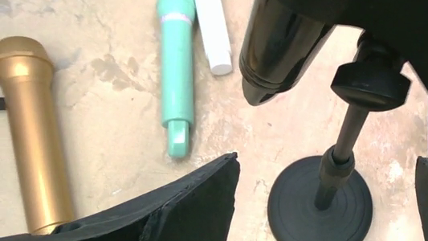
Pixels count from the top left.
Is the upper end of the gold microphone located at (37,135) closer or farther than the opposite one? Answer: farther
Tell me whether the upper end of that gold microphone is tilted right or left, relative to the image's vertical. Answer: left
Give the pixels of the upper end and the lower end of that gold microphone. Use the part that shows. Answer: (21,36) and (52,233)
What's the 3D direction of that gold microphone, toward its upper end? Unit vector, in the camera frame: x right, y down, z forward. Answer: (-0.29, -0.86, 0.43)
